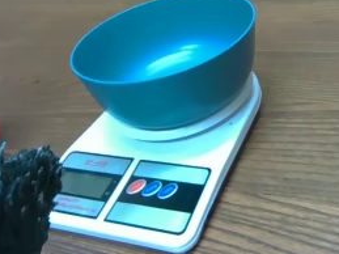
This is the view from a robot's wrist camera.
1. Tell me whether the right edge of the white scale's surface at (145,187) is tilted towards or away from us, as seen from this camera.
towards
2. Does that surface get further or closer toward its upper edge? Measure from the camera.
further
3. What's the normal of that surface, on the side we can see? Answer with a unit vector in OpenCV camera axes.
[-0.31, -0.70, -0.65]
